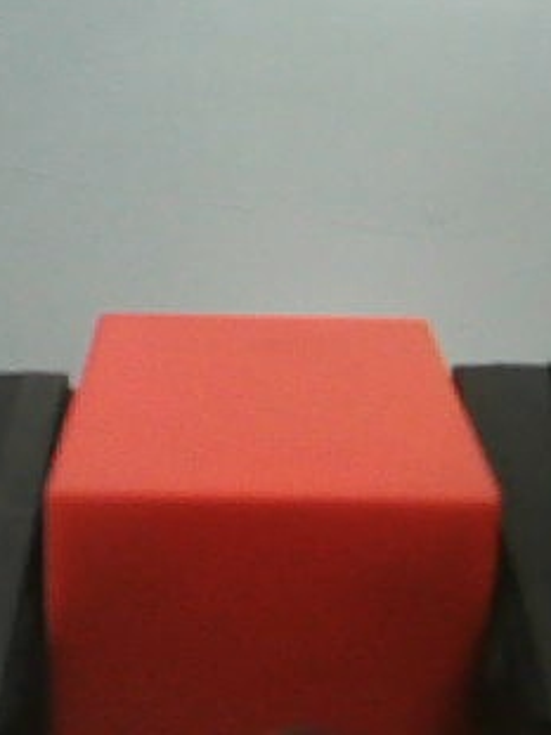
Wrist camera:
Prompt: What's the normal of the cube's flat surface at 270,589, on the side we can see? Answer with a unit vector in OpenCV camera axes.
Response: (0.05, 0.53, -0.85)

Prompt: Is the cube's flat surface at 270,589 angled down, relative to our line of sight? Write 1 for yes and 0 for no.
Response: 1

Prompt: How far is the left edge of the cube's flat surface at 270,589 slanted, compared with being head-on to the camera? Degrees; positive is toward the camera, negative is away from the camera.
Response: 3

